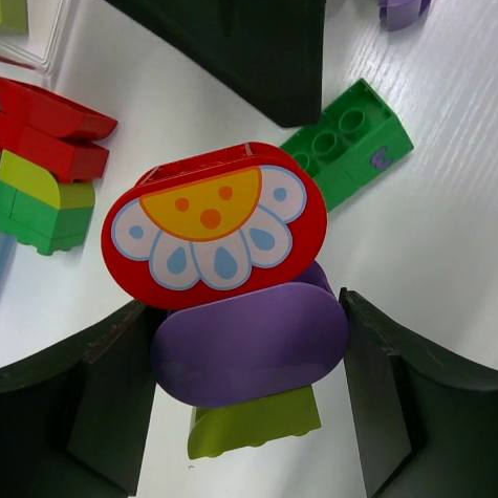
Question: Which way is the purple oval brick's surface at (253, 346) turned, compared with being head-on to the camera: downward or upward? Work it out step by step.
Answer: Normal (right, down, forward): [0.07, 0.31, -0.95]
Result: down

